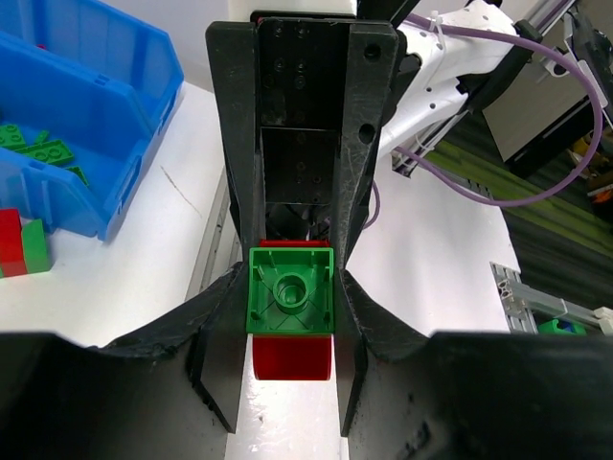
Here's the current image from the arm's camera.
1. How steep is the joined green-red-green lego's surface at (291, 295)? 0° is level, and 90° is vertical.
30 degrees.
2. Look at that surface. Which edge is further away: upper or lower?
The upper edge.
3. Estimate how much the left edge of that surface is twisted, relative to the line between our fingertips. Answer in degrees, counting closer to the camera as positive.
1
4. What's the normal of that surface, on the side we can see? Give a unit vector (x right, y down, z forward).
x=0.01, y=-0.33, z=-0.94
